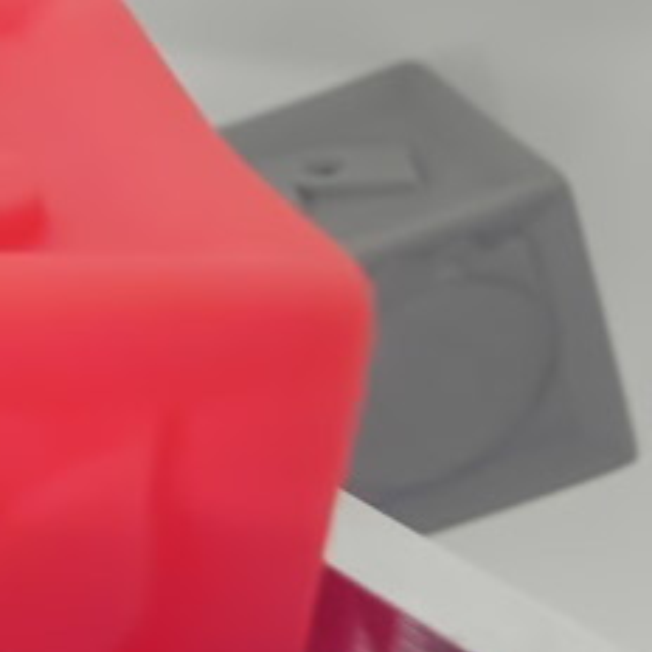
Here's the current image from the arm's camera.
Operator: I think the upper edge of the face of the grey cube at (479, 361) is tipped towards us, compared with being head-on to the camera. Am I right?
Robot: Yes.
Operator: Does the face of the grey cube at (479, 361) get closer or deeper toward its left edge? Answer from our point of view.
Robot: Closer.
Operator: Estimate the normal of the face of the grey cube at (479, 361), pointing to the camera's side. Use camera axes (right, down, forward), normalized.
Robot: (0.40, 0.53, -0.75)
